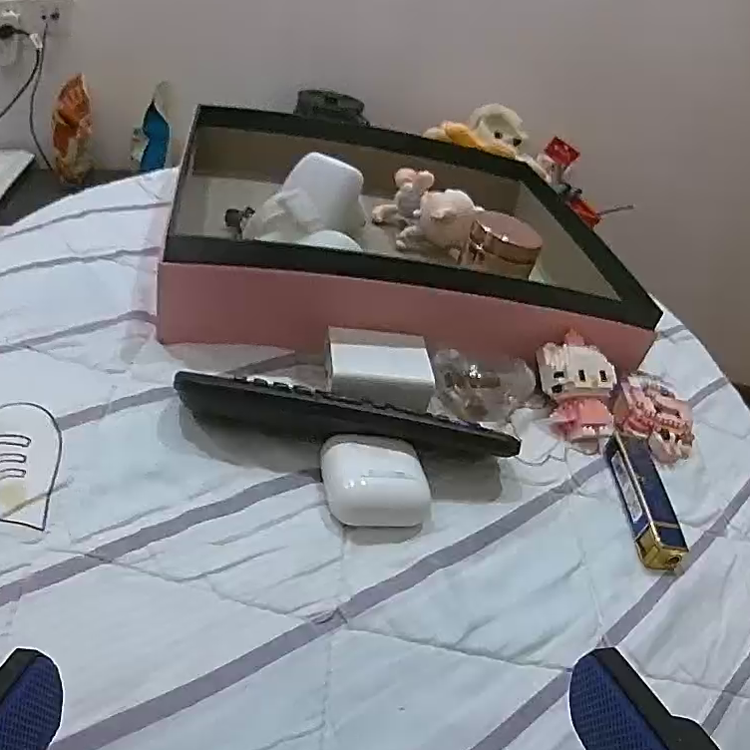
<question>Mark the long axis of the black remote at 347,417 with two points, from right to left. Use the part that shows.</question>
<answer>520,448 and 173,389</answer>
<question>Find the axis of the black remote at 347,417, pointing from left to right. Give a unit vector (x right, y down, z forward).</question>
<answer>x=0.96, y=0.18, z=0.20</answer>
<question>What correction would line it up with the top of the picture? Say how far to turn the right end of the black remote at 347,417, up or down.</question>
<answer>Turn it up by 10 degrees</answer>
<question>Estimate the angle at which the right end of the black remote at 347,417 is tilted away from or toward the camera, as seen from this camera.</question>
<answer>Away by 11 degrees</answer>
